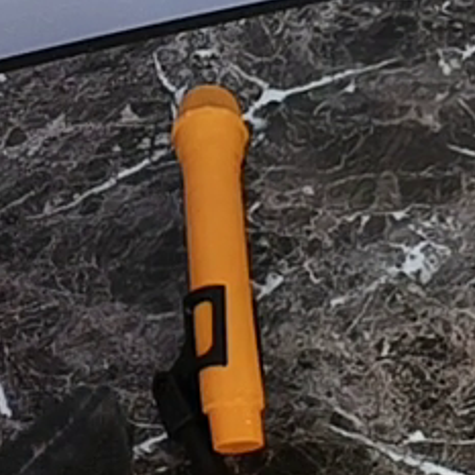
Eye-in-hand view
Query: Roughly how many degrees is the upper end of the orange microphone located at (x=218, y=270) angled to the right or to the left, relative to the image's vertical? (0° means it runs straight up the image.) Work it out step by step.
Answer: Ends: upper (x=207, y=86); lower (x=238, y=453)
Result: to the left by 5 deg
